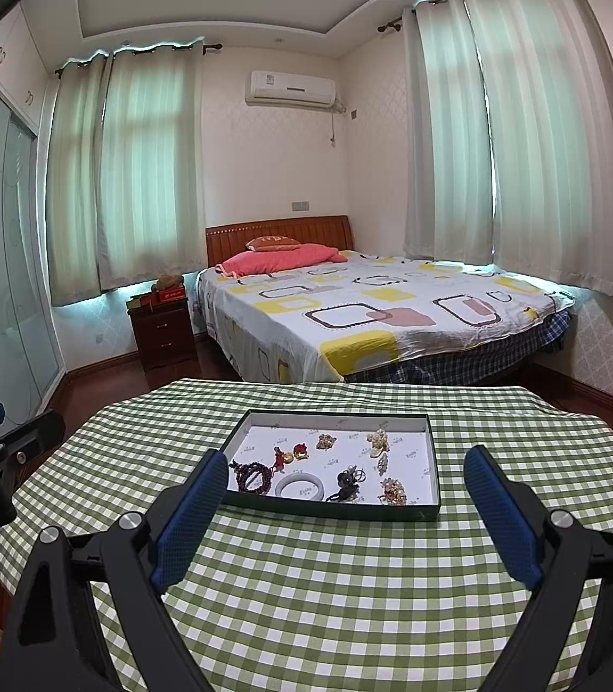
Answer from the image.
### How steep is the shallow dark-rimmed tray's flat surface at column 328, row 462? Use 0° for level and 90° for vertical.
0°

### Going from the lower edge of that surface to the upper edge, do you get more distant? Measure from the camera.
yes

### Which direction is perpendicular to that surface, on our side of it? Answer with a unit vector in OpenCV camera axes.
(-0.09, -0.94, -0.34)

